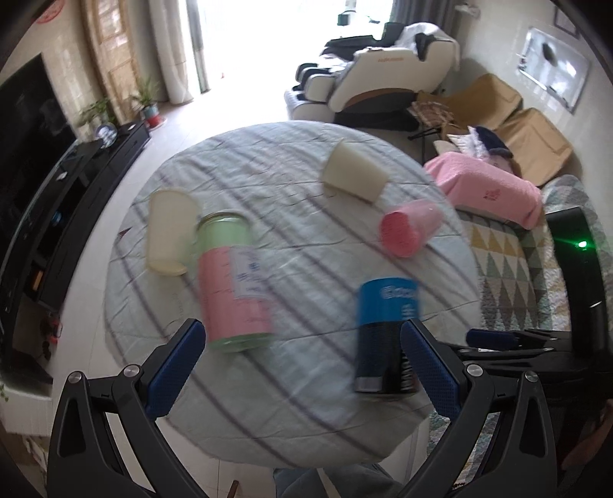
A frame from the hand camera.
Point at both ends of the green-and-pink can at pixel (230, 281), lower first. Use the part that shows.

(243, 350) and (222, 211)

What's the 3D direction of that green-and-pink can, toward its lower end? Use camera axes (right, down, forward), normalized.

x=0.28, y=0.83, z=-0.49

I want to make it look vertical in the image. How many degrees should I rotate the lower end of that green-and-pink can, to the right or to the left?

Turn it 8° left.

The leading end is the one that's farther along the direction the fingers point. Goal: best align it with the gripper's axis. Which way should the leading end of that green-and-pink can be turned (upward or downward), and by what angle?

Turn it 44° down.

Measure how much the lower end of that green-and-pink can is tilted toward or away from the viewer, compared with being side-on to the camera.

28° toward.

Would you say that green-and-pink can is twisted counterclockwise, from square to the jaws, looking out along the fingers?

Yes.

